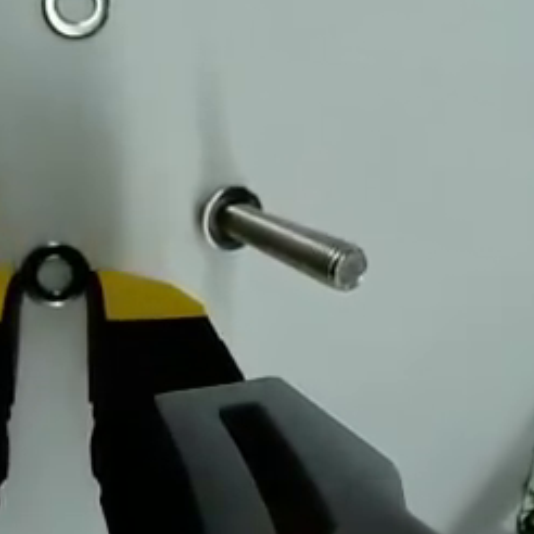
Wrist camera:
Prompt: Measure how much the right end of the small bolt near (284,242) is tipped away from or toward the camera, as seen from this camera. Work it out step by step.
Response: Ends: right (366,270); left (202,211)
Axis, left to right (right, down, forward): (0.52, 0.26, -0.81)
Result: 56 degrees toward the camera

